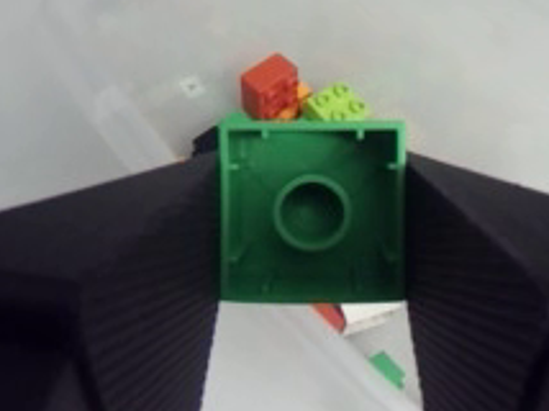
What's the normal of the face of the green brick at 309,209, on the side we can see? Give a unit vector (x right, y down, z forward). [-0.12, 0.13, -0.98]
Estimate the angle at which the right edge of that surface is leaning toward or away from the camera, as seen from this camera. 4° toward
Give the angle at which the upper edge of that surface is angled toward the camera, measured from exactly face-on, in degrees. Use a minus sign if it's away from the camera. 8
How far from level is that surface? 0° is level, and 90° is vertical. 35°
